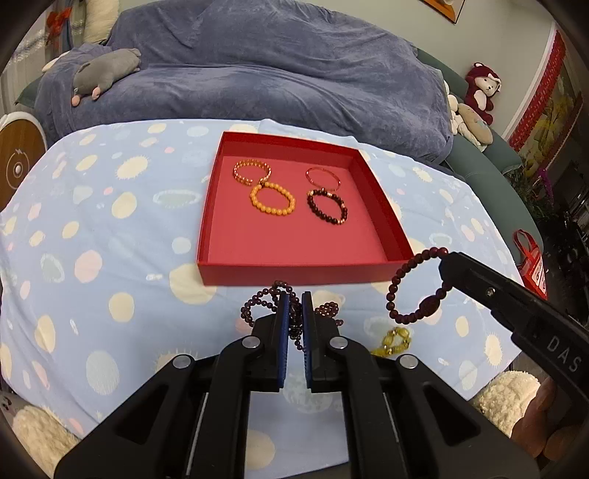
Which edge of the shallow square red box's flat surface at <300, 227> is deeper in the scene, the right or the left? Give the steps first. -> Normal (right, down, forward): [0.22, -0.57, -0.79]
Result: right
